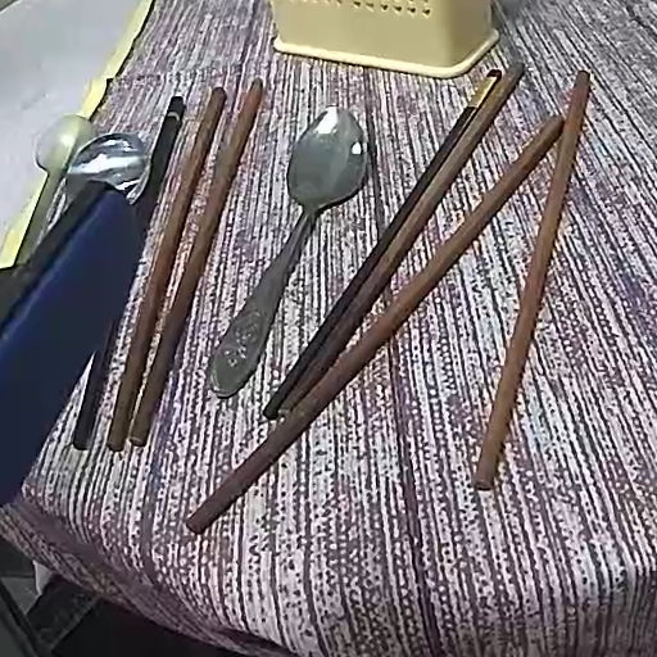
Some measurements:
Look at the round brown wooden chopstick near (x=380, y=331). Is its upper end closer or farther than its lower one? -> farther
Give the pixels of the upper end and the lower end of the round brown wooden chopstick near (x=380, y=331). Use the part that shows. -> (x=560, y=118) and (x=190, y=529)
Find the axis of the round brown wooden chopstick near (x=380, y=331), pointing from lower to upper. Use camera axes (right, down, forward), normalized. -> x=0.60, y=-0.64, z=0.48
